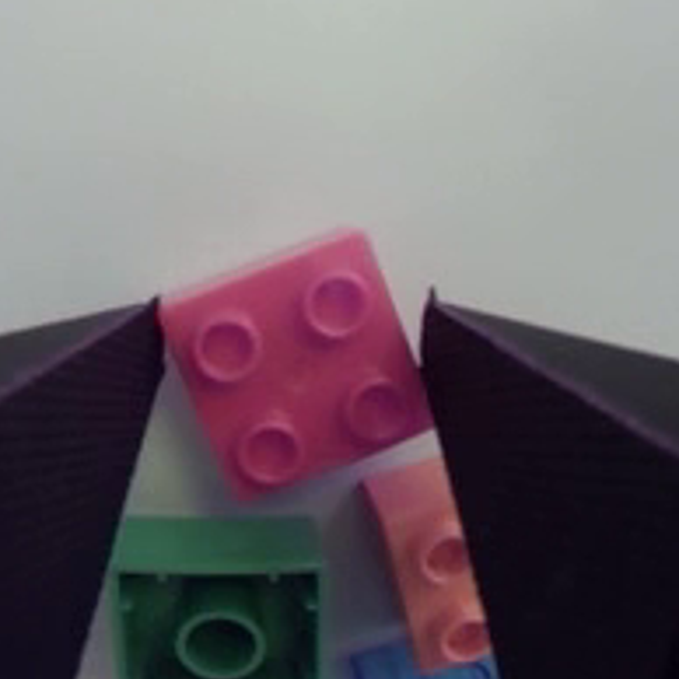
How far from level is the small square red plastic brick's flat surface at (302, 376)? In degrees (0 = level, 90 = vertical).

2°

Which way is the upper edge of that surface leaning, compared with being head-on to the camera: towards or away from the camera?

Towards

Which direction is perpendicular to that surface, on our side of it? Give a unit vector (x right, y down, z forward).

[0.11, 0.21, -0.97]

